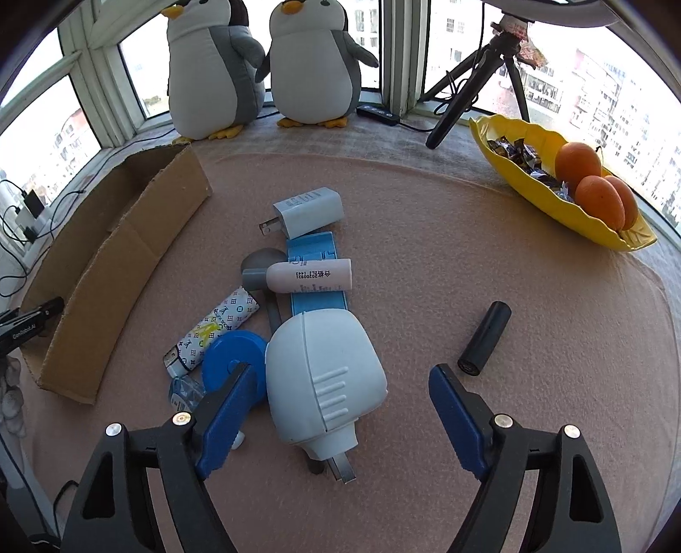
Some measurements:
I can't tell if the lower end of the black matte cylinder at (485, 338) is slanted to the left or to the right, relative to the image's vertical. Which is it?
To the left
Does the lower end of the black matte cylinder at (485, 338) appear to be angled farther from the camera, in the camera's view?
No
